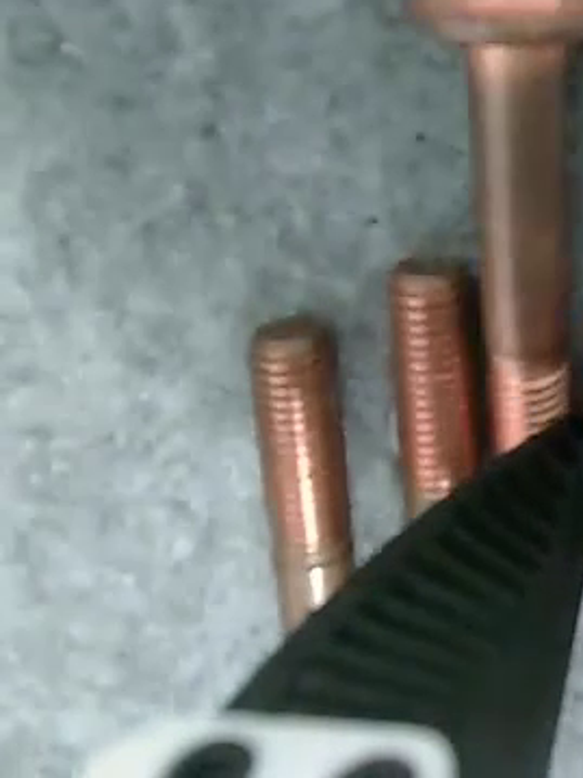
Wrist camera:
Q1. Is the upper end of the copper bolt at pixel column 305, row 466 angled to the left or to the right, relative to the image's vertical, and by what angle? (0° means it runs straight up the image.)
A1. 7 degrees left.

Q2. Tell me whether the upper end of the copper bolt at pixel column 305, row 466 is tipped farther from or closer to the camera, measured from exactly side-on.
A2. Closer.

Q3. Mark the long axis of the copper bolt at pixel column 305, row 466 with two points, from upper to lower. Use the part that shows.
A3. column 287, row 317 and column 323, row 621

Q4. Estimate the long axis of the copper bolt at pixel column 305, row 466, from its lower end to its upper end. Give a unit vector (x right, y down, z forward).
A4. x=-0.12, y=-0.91, z=-0.40

